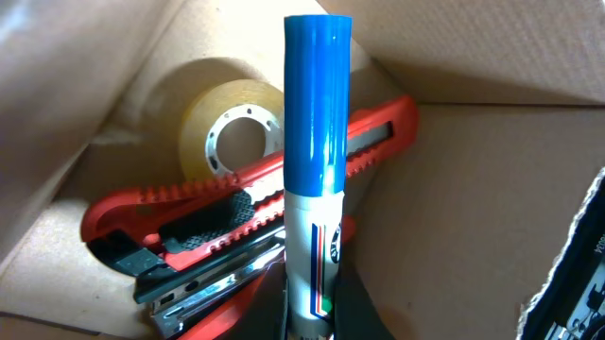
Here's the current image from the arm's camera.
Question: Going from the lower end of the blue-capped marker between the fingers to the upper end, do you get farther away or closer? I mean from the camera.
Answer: closer

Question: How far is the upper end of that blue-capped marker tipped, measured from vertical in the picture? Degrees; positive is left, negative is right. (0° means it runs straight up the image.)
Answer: 0

